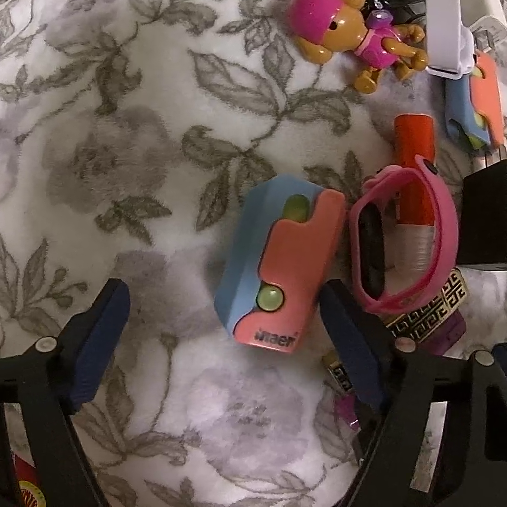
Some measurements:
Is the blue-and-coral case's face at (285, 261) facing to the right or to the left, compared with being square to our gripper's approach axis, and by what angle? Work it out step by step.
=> Normal (right, down, forward): x=0.07, y=0.05, z=-1.00
Fingers: x=-0.11, y=-0.42, z=0.90
Result: 3 degrees to the left.
